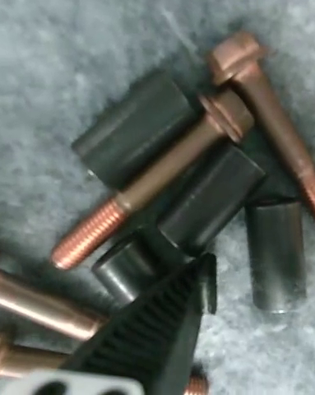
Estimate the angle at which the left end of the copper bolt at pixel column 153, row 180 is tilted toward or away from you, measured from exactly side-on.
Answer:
14 deg away
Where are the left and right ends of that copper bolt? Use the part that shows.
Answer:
column 55, row 265 and column 242, row 102
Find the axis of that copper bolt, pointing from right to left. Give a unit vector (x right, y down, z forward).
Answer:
x=-0.73, y=0.64, z=0.24
